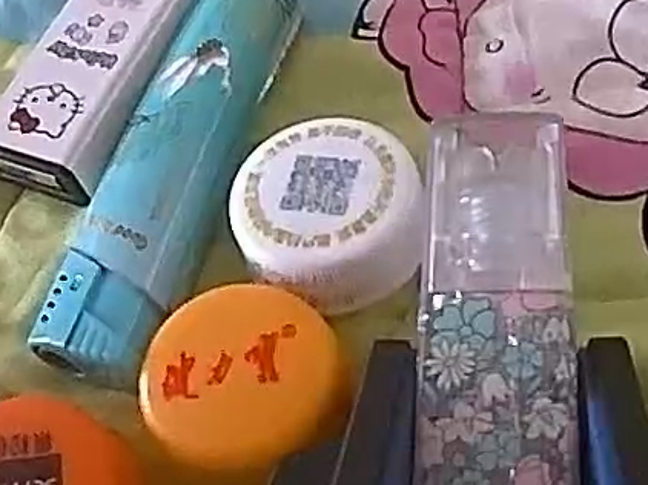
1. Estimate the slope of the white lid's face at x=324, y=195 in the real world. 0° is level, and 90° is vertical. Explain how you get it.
Normal (right, down, forward): (-0.24, -0.54, -0.81)
Up: (-0.21, -0.52, -0.83)
Result: 2°
